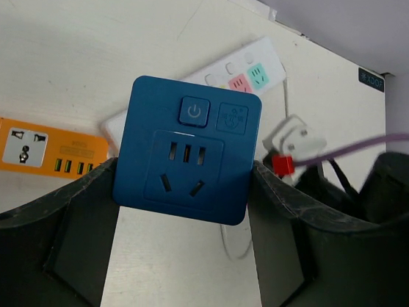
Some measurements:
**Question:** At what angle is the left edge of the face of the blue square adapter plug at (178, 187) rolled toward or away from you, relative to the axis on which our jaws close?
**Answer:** 1° toward me

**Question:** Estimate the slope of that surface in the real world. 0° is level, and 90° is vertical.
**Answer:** 30°

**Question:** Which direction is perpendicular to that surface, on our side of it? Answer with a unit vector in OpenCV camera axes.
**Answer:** (0.04, -0.06, -1.00)

